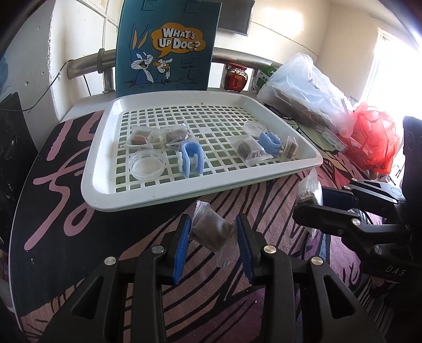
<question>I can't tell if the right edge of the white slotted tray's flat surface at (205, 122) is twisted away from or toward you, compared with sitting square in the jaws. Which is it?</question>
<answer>Away from me</answer>
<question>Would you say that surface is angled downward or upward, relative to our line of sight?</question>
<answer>Upward</answer>
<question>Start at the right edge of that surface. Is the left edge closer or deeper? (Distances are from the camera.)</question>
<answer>Closer</answer>
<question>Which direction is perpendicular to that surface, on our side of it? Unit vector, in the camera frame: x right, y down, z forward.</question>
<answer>(0.16, -0.72, -0.68)</answer>
